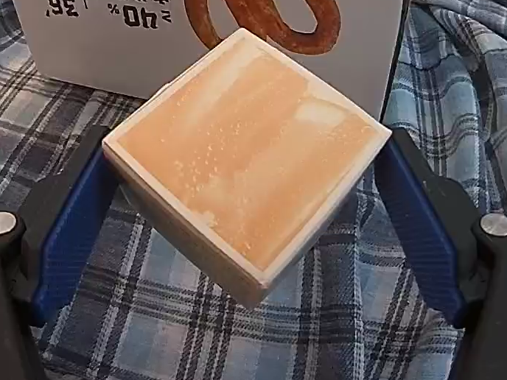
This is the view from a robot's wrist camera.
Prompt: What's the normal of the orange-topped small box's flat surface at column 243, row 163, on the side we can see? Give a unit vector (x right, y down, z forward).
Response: x=0.06, y=-0.34, z=-0.94

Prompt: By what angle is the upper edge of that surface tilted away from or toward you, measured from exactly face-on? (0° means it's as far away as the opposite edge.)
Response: 23° away

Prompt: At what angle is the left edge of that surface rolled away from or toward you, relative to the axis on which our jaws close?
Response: 2° toward

